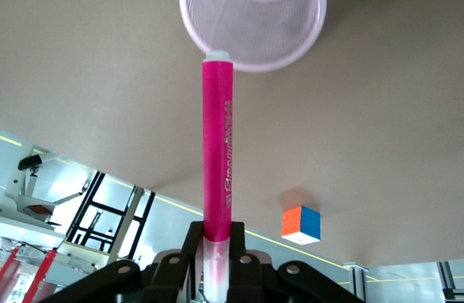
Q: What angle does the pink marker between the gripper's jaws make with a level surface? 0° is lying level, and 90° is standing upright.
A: 46 deg
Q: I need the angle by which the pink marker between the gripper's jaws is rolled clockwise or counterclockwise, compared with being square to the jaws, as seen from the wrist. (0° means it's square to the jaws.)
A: CW by 2 deg
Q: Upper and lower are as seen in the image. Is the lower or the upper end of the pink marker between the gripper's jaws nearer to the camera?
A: upper
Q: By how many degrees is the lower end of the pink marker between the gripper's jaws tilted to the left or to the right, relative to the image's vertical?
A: 0 deg
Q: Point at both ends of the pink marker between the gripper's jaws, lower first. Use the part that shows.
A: (217, 302) and (217, 51)
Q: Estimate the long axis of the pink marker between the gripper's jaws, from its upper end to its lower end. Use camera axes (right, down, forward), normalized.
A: [-0.01, 0.98, 0.21]
